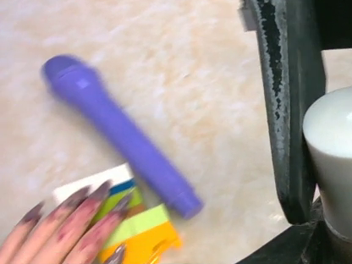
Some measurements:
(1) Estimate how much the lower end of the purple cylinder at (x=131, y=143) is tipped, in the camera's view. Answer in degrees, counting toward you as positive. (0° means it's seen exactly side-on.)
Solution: 31
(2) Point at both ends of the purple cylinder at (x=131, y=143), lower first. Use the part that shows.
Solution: (x=197, y=213) and (x=51, y=58)
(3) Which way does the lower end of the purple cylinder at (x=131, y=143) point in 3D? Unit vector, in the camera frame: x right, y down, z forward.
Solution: (0.58, 0.67, -0.46)
